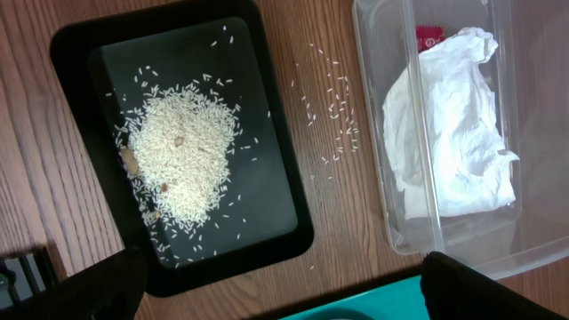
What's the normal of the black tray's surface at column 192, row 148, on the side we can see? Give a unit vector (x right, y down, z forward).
(0.16, 0.15, -0.98)
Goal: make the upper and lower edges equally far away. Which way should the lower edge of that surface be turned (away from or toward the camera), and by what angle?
turn it toward the camera by 6°
